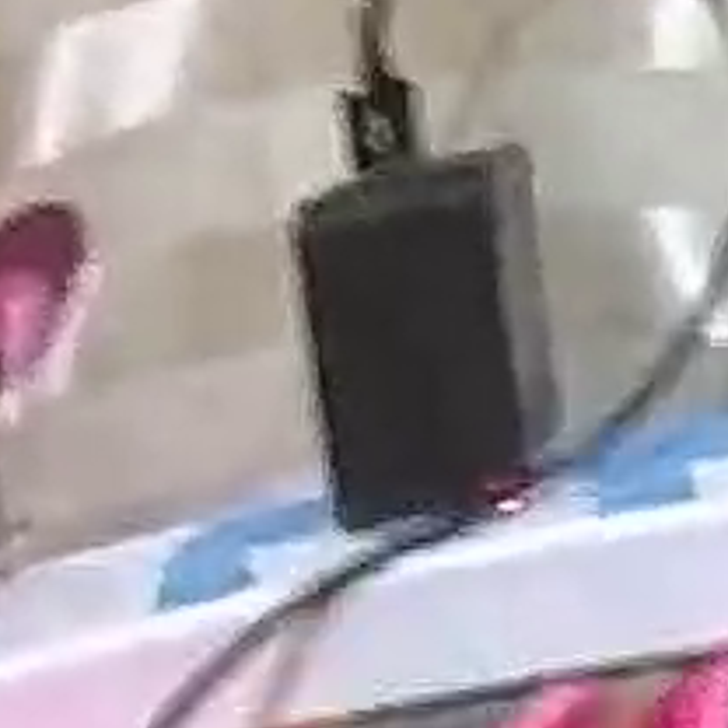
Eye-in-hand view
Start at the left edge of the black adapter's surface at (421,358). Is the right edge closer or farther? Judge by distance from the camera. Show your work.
Normal (right, down, forward): [-0.18, 0.18, -0.97]
Result: Closer.

